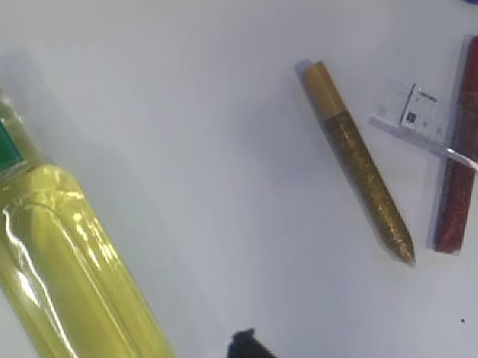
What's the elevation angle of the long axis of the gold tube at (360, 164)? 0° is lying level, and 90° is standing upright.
1°
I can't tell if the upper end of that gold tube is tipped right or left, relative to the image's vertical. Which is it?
left
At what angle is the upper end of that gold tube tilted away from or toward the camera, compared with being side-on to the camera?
toward by 8°
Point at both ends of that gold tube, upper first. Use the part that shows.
(311, 65) and (410, 266)
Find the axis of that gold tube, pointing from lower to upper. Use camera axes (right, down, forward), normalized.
[-0.44, -0.89, -0.07]
